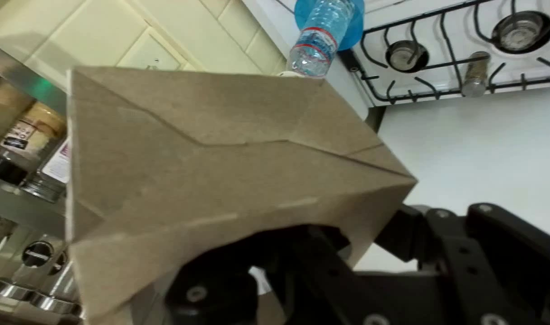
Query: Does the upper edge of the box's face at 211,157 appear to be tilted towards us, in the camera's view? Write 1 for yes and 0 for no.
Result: 0
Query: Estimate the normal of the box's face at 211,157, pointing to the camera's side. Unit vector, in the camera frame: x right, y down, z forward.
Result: x=0.19, y=-0.72, z=-0.66
